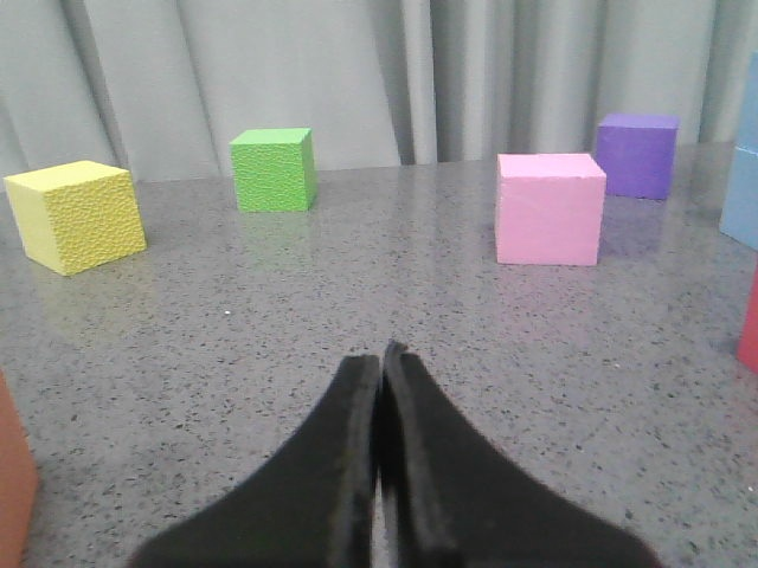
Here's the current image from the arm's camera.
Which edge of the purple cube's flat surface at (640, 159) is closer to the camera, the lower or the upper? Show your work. Normal (right, down, forward): [-0.46, 0.40, -0.79]
Result: Upper
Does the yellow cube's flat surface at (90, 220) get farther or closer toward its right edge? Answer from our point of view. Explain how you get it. Normal (right, down, forward): [0.77, 0.25, -0.59]
Result: Farther
